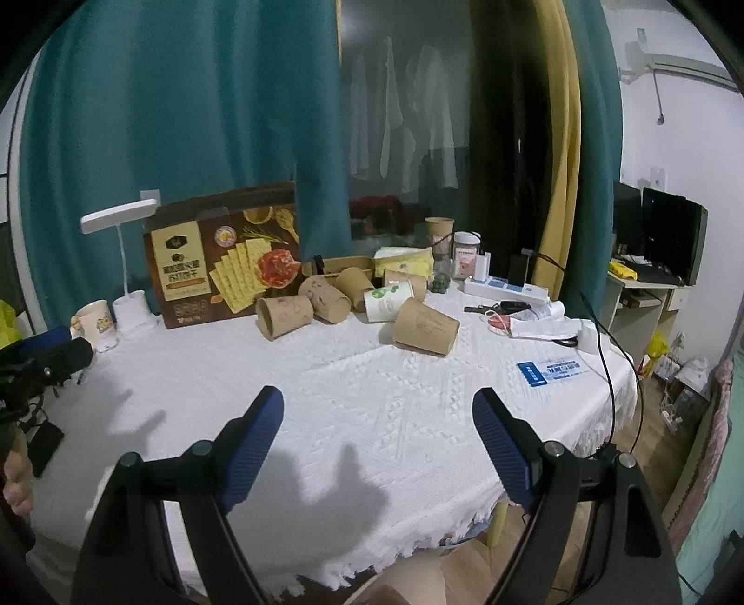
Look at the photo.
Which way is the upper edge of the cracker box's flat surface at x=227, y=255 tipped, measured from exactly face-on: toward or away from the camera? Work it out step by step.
Normal (right, down, forward): x=0.32, y=0.37, z=-0.87
Result: toward
